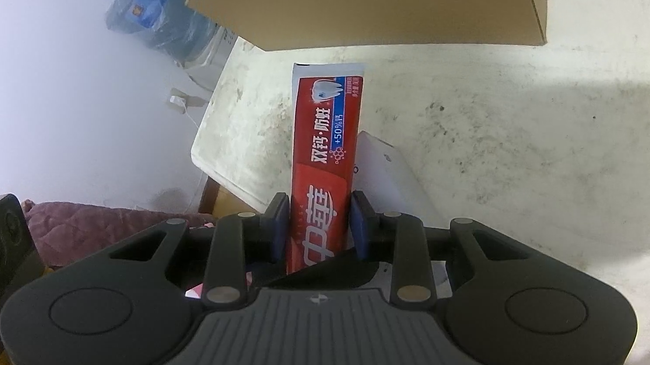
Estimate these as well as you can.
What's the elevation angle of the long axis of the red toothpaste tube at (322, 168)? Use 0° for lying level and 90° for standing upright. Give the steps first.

Ends: lower (313, 275); upper (329, 61)
Axis, upper to lower (right, down, forward): x=-0.07, y=0.98, z=0.19
Up: x=-0.67, y=-0.20, z=-0.72
Result: 17°

